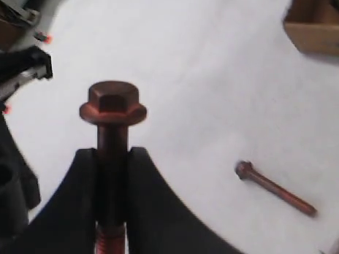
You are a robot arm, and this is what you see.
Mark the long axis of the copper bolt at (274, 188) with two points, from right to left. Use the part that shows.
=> (315, 214) and (236, 164)
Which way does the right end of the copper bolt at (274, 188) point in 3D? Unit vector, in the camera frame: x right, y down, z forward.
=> x=0.61, y=0.39, z=-0.69
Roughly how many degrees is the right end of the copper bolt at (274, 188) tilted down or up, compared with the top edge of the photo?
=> down by 32 degrees
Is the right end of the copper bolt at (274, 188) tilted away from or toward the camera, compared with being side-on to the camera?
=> toward
